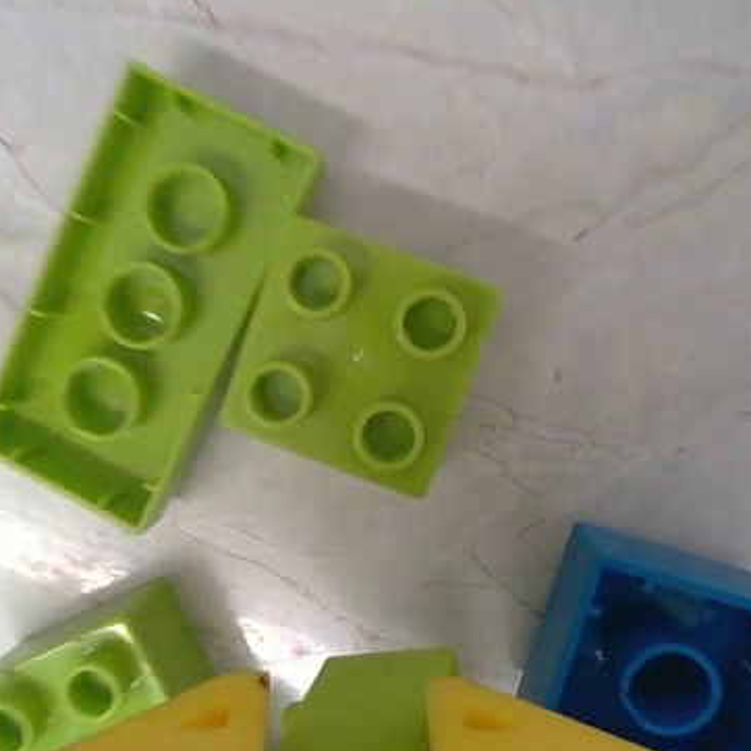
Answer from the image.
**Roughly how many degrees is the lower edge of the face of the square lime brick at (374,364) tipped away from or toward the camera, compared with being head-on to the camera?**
0 degrees

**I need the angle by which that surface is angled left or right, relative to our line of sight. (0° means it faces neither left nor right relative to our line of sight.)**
Left by 4 degrees

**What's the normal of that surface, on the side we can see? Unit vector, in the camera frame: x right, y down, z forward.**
[-0.06, 0.01, -1.00]

